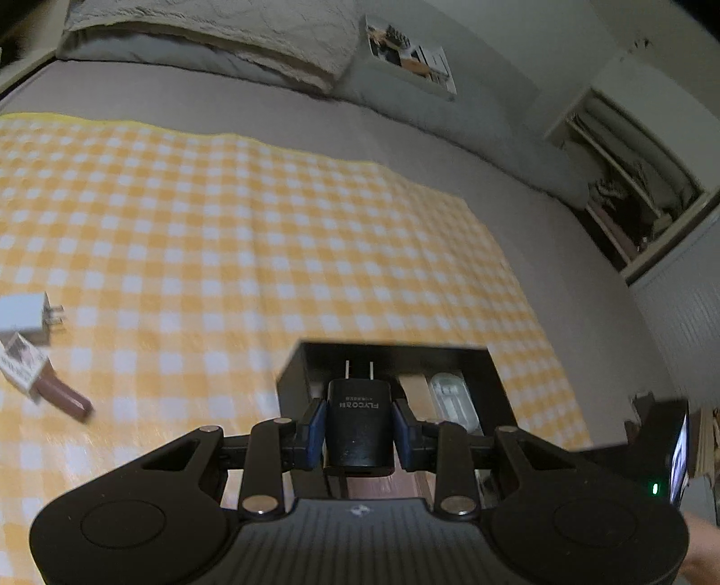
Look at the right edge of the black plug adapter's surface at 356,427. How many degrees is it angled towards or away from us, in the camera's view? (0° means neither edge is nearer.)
away from us by 2 deg
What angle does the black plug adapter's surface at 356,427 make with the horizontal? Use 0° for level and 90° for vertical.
24 deg
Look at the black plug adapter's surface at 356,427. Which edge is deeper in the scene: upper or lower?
the upper edge
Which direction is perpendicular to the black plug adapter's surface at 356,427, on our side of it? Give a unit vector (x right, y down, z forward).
x=0.04, y=-0.65, z=-0.76
